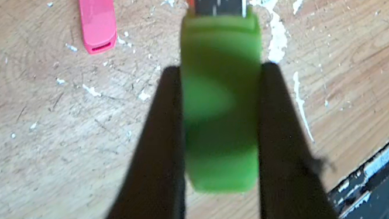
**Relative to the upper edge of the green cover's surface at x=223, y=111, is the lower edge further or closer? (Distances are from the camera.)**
further

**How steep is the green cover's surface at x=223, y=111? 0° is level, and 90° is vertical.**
27 deg

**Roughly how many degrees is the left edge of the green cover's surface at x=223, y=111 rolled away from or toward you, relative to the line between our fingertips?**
toward by 1 deg

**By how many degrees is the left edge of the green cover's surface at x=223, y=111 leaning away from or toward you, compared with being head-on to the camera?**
0 deg

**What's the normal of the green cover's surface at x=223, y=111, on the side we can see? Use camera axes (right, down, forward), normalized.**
(-0.06, 0.51, -0.86)

